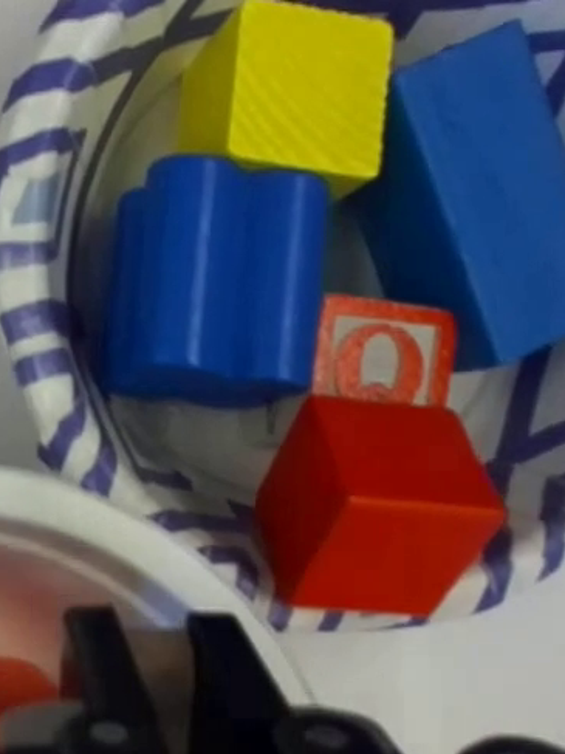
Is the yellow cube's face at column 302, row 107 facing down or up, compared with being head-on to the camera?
Up.
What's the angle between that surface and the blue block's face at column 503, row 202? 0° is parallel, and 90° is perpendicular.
1°.
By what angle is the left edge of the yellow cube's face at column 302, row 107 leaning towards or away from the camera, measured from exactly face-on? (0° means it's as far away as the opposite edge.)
Towards by 26°.
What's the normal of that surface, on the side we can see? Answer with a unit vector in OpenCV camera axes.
[0.42, -0.10, -0.90]
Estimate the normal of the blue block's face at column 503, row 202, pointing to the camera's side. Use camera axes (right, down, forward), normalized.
[0.43, -0.09, -0.90]
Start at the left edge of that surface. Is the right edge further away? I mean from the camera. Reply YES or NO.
YES
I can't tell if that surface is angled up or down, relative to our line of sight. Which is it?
Up.
